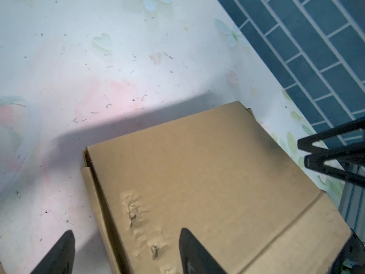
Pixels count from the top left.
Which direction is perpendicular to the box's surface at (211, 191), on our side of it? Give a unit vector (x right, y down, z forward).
x=0.47, y=-0.52, z=-0.72

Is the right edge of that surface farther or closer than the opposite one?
farther

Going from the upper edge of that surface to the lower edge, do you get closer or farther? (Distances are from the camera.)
closer

